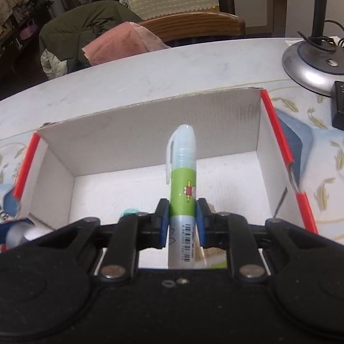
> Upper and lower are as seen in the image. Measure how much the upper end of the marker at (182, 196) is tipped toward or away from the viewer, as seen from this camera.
Away by 24 deg.
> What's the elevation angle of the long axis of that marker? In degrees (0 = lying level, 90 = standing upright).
3 deg.
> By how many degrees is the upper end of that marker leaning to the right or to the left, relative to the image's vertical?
0 deg.
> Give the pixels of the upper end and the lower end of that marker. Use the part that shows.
(182, 124) and (183, 268)
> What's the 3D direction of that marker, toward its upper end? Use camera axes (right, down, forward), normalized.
[0.02, -0.89, 0.46]
